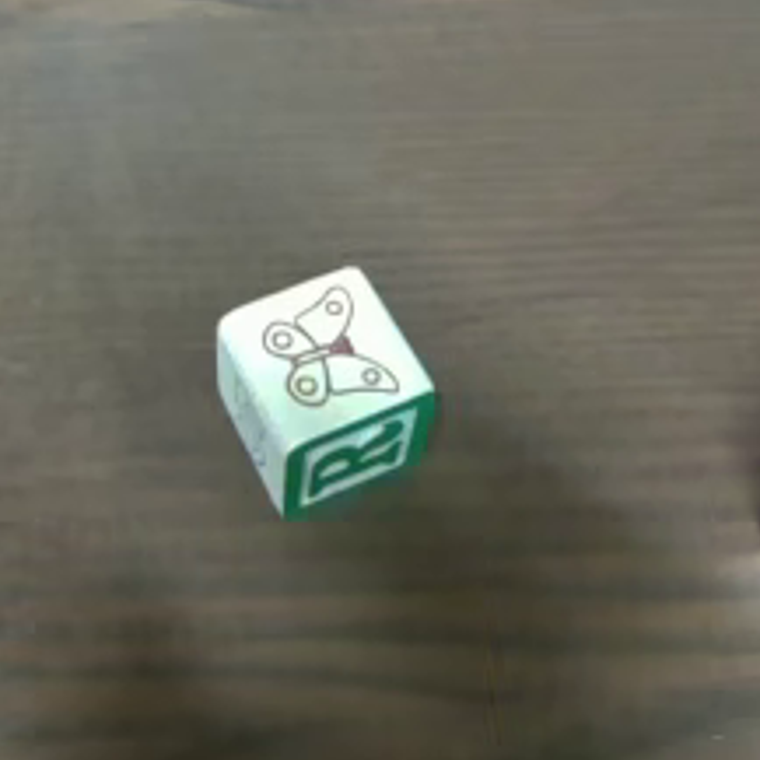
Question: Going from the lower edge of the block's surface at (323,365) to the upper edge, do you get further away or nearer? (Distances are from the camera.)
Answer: Further away

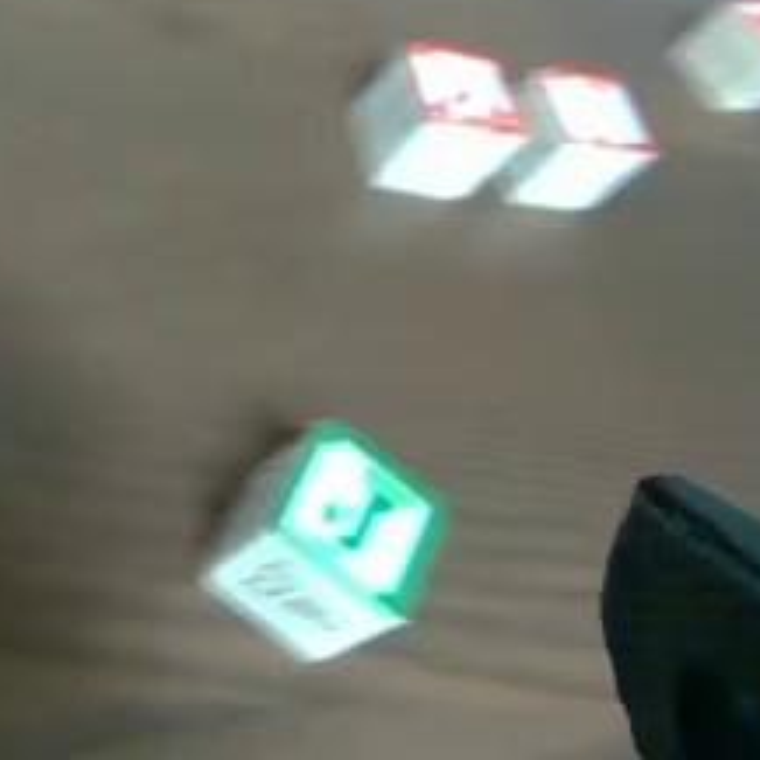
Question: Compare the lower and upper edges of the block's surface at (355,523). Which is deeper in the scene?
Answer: Upper

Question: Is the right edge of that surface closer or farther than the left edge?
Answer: Farther

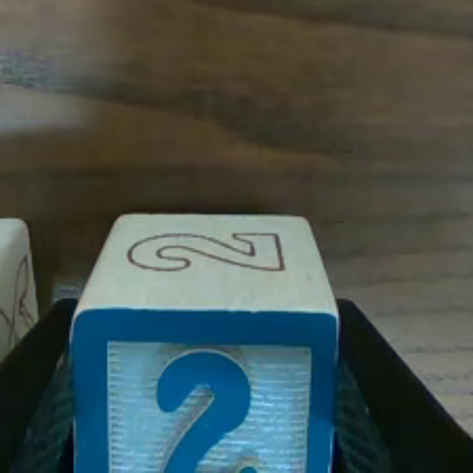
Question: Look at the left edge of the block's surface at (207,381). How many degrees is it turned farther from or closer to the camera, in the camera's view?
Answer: 3 degrees farther

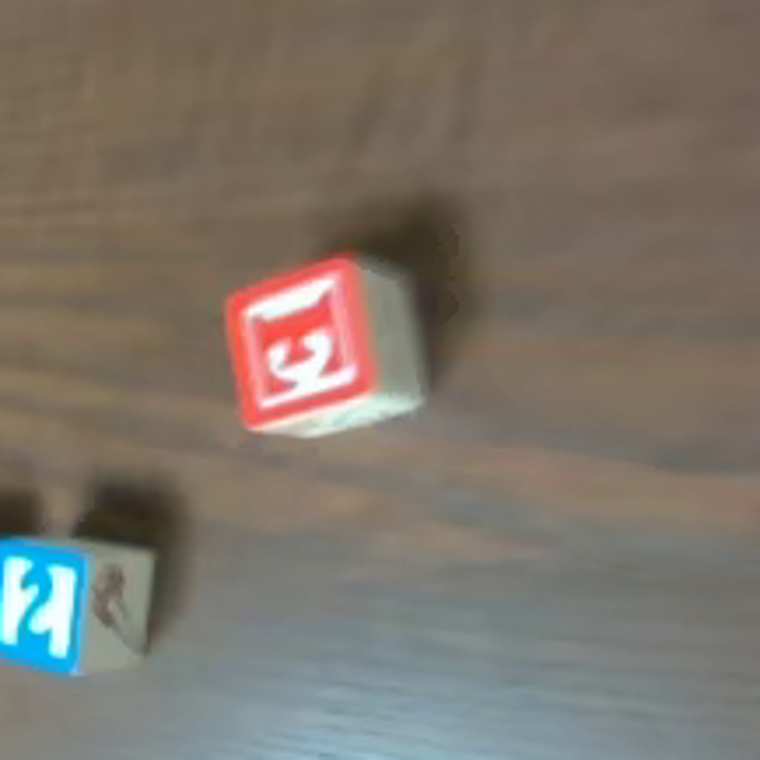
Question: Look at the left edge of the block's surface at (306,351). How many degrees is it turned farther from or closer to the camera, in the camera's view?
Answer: 26 degrees farther

